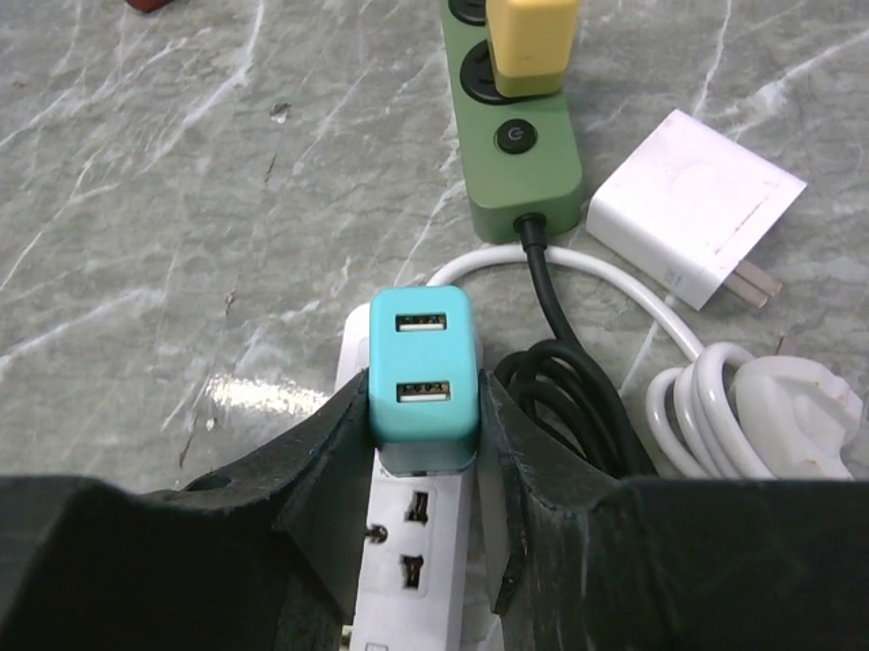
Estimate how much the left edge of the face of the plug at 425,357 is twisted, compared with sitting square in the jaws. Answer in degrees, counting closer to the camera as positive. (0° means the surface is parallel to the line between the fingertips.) 2
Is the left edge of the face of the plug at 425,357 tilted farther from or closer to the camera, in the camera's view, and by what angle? Farther from the camera by 1 degree
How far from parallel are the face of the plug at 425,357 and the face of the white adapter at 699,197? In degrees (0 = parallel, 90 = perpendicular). 13 degrees
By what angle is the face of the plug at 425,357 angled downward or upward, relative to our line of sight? Upward by 16 degrees
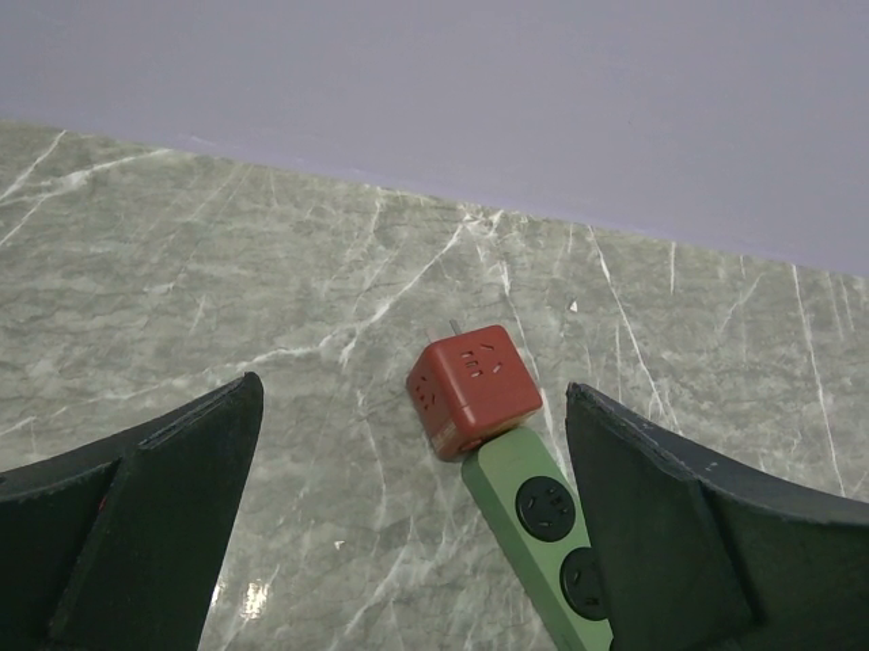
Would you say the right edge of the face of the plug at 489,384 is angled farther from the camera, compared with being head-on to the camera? Yes
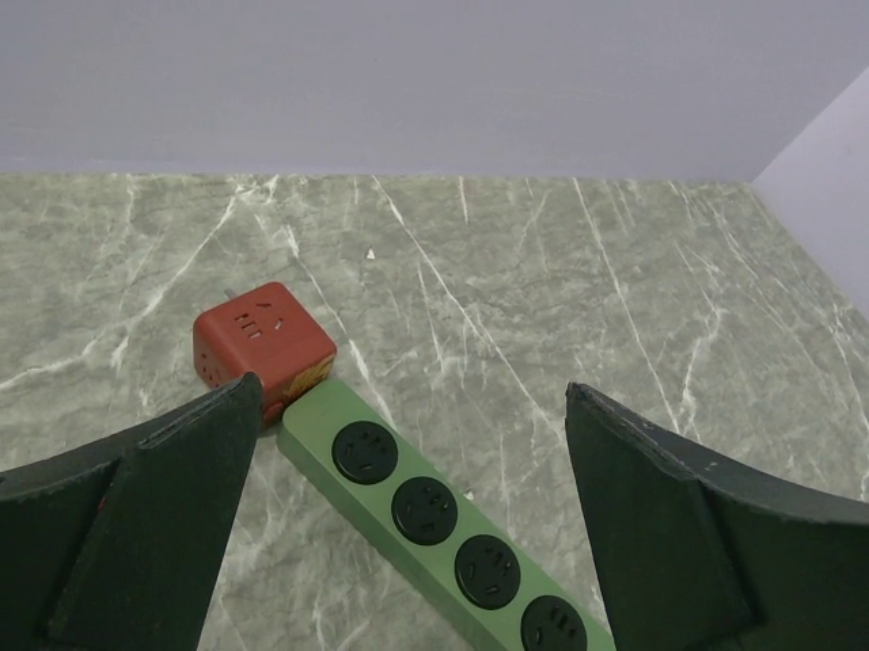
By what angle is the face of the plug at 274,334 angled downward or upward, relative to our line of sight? Upward by 33 degrees
